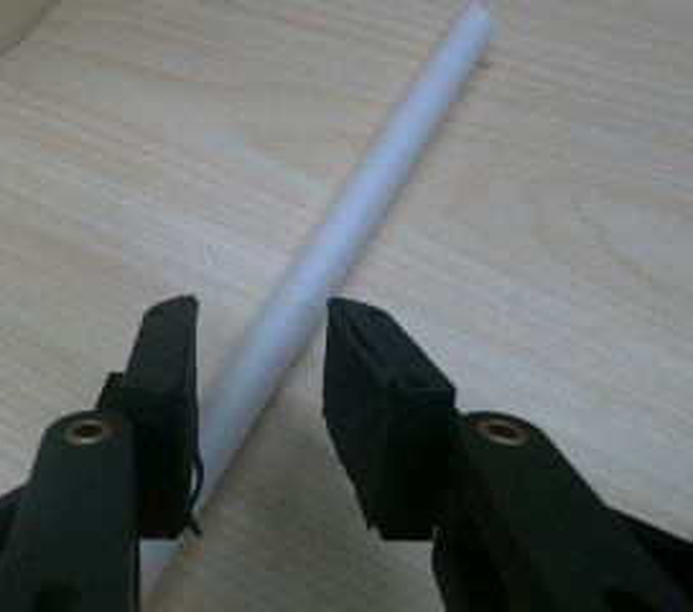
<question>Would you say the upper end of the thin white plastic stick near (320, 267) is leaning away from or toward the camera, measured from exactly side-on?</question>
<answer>away from the camera</answer>
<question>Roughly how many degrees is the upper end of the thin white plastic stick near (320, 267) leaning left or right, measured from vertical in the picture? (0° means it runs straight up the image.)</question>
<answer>33° right</answer>
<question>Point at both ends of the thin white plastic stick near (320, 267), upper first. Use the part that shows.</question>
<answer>(488, 7) and (176, 489)</answer>
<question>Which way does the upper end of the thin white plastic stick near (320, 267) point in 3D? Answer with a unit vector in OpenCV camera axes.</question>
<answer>x=0.44, y=-0.75, z=0.49</answer>
